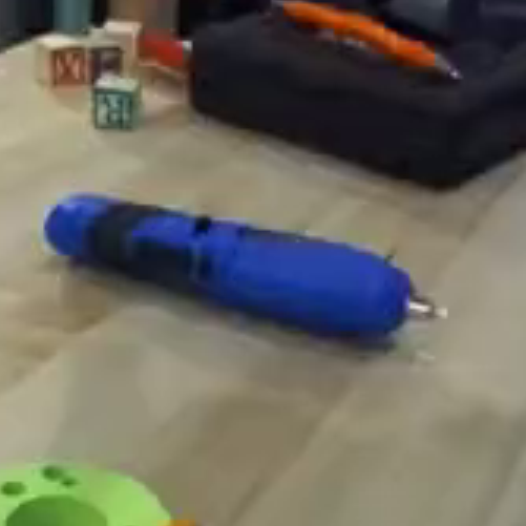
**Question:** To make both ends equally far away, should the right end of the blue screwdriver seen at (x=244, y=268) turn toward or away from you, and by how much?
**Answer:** turn it 22° away from me

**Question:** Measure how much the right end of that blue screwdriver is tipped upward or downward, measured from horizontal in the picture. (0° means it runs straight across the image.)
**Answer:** 14° down

